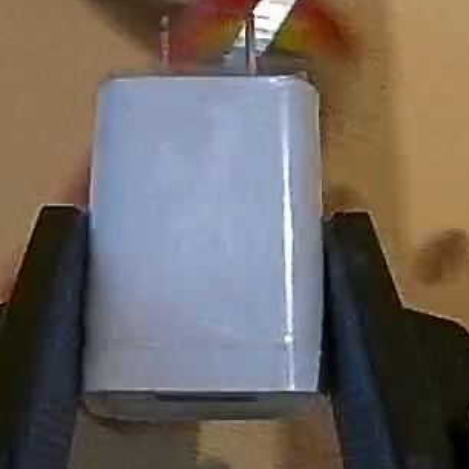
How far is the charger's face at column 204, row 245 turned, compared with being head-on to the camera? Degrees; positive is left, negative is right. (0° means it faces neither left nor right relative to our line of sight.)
2
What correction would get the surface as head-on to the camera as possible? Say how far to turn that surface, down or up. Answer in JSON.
{"turn": "down", "degrees": 16}
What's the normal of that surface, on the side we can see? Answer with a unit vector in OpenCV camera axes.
[0.00, -0.29, -0.96]
